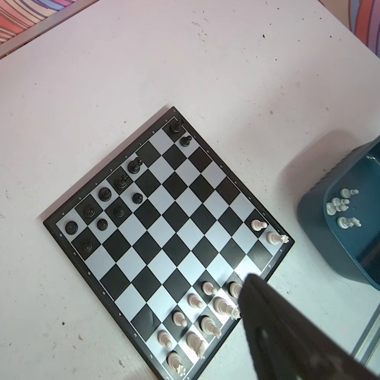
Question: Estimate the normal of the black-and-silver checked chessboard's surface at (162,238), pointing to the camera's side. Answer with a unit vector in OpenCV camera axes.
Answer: (0.40, -0.15, -0.90)

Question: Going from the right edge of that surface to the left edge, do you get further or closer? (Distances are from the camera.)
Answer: Closer.

